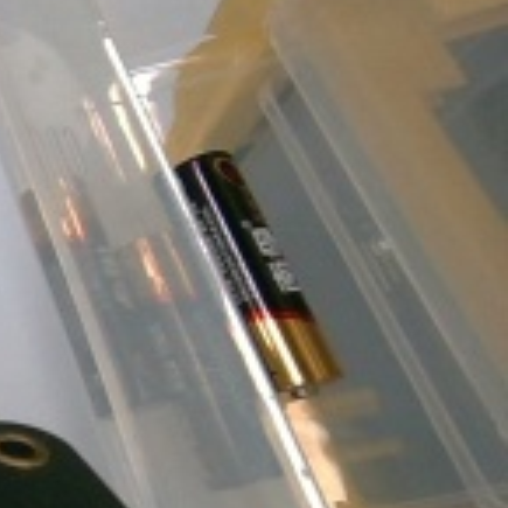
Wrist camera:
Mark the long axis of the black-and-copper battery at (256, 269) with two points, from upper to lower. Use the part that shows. (199, 155) and (317, 391)
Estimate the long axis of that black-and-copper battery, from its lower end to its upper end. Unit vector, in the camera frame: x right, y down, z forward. x=-0.39, y=-0.90, z=0.20
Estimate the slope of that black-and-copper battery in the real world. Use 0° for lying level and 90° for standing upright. 2 degrees.
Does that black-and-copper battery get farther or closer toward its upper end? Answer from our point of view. Farther.
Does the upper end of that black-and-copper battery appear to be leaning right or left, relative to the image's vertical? Left.
